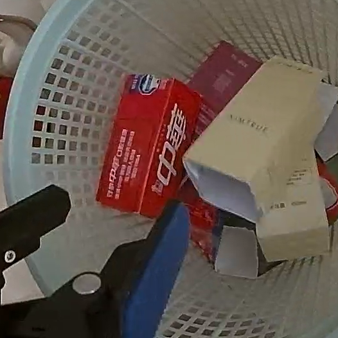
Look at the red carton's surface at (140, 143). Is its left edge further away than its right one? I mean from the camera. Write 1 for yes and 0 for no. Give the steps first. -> Normal (right, down, forward): x=-0.48, y=-0.08, z=-0.88
Result: 1
